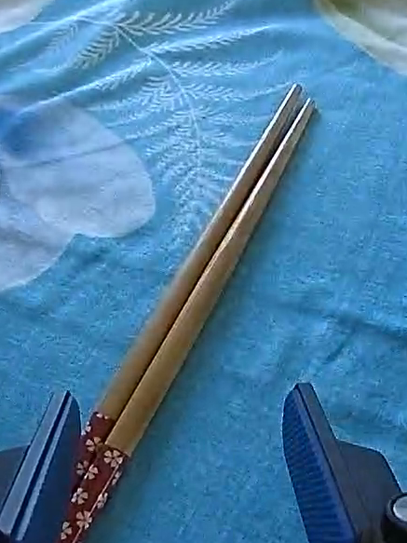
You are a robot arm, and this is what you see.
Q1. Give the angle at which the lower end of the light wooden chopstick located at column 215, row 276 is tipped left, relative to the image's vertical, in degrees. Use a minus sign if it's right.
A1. 29

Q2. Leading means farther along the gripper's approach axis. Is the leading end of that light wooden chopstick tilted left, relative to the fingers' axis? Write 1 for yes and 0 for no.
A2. 0

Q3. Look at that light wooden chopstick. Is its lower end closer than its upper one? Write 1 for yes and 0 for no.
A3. 1

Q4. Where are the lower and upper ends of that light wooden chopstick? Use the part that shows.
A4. column 116, row 450 and column 312, row 100

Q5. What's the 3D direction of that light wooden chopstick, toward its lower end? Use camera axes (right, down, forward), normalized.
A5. [-0.43, 0.75, -0.51]

